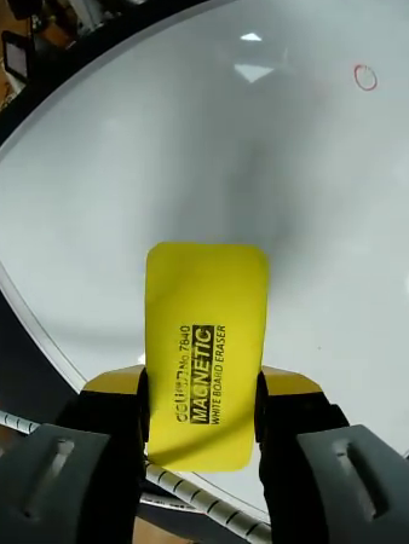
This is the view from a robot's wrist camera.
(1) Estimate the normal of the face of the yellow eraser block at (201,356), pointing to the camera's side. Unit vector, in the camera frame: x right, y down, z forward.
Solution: (0.01, -0.01, -1.00)
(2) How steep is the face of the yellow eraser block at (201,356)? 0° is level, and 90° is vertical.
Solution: 6 degrees.
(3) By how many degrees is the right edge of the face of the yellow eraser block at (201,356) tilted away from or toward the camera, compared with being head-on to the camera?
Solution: 0 degrees.
